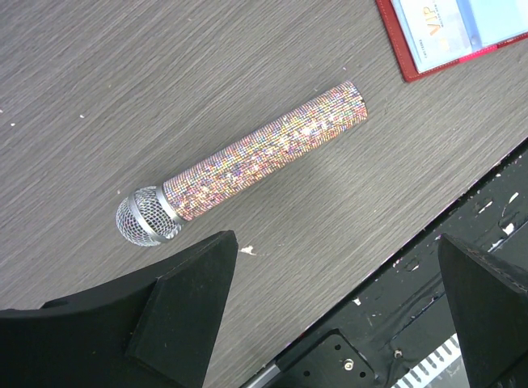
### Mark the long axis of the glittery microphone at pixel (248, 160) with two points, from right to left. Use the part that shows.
(361, 96) and (121, 233)

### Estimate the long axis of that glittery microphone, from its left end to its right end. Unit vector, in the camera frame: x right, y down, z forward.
(0.86, -0.51, -0.08)

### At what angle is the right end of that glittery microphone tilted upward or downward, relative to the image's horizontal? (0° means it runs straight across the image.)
30 degrees up

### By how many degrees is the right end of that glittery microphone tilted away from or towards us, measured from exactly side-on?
5 degrees towards

